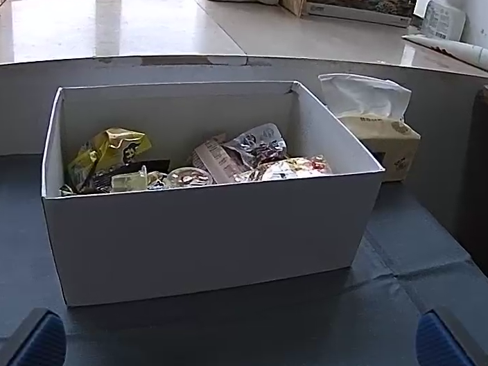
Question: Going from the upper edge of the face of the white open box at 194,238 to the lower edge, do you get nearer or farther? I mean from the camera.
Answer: farther

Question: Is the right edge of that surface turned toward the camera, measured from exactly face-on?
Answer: no

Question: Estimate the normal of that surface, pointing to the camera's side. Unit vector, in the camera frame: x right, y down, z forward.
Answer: x=0.30, y=0.57, z=-0.77

